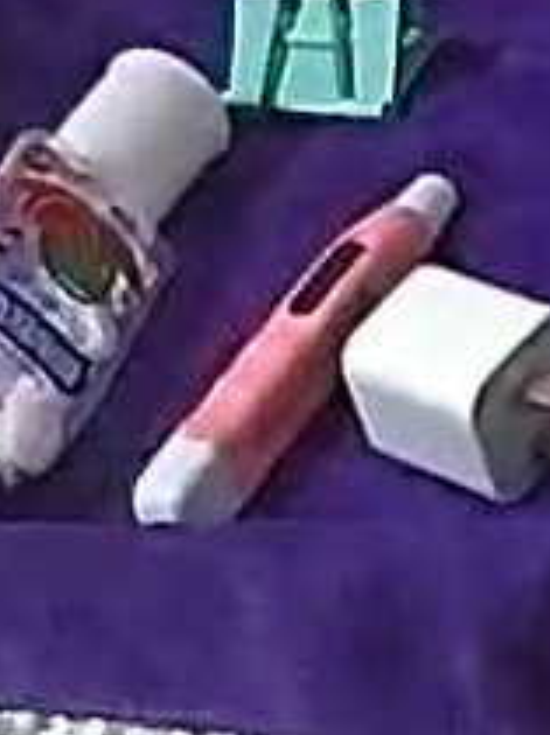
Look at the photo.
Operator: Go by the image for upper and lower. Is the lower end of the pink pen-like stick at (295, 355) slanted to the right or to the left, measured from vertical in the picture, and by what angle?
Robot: 38 degrees to the left.
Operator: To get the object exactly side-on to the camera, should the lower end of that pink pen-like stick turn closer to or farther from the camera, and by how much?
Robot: Turn it 30 degrees farther from the camera.
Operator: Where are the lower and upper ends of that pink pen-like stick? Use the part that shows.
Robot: (159, 536) and (436, 177)
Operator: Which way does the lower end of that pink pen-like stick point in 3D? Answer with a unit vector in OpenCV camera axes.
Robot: [-0.54, 0.69, -0.48]
